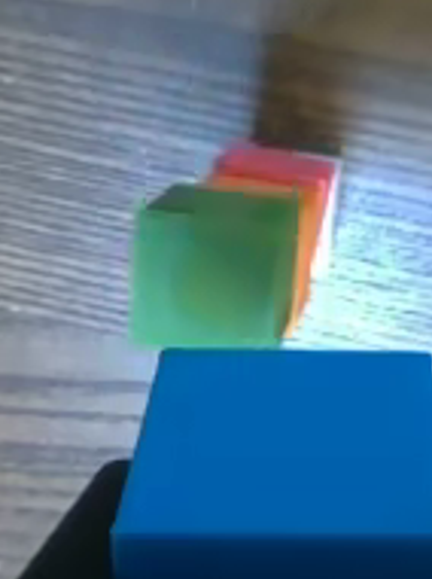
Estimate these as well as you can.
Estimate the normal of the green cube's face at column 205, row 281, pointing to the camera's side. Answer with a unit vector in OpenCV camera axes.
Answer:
(-0.19, 0.17, -0.97)
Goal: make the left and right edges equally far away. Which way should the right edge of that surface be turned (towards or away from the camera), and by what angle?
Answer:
turn it away from the camera by 12 degrees
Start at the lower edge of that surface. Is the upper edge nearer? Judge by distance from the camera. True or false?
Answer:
true
